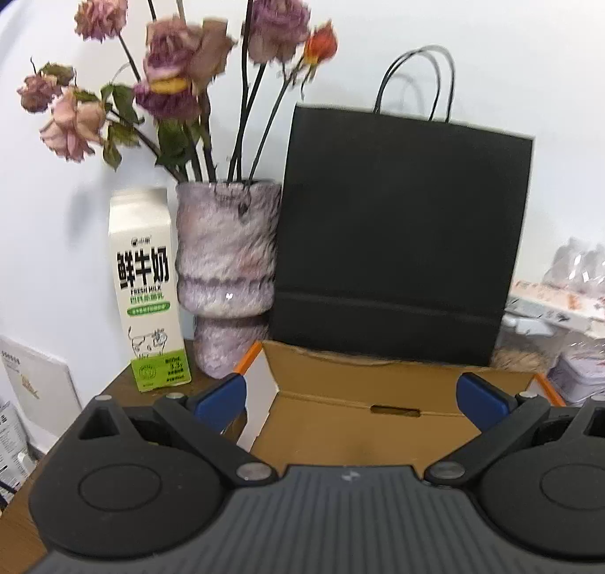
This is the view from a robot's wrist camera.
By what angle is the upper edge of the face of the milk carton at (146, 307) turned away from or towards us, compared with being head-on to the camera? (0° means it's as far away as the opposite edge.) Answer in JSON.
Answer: {"direction": "towards", "degrees": 20}
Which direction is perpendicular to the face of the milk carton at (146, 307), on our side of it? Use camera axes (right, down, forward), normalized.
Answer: (0.47, 0.30, -0.83)
